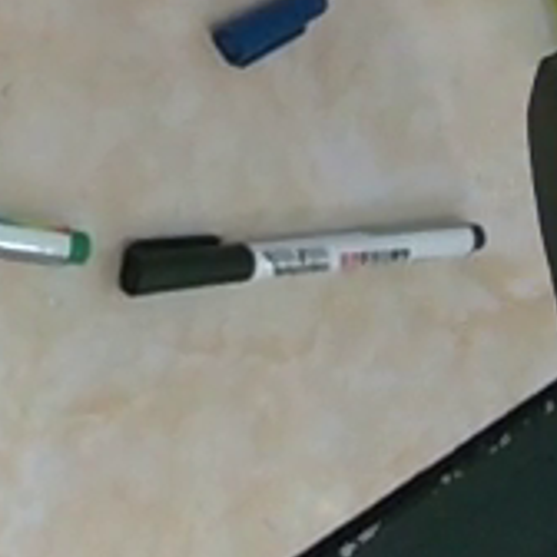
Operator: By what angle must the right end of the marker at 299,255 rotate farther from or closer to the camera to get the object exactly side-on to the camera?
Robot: turn it closer to the camera by 43°
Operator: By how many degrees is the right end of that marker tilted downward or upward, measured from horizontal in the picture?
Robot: up by 5°
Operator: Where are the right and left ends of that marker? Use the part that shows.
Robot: 483,239 and 120,271
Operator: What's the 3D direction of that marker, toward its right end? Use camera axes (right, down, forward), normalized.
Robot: x=0.74, y=-0.08, z=0.66
